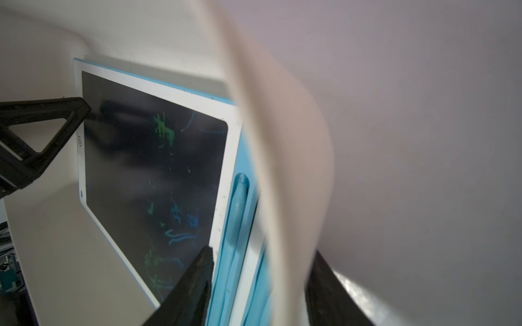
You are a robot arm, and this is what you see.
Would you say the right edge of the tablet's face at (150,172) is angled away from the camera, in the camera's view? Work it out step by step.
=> Normal (right, down, forward): (-0.50, 0.19, -0.85)
Result: no
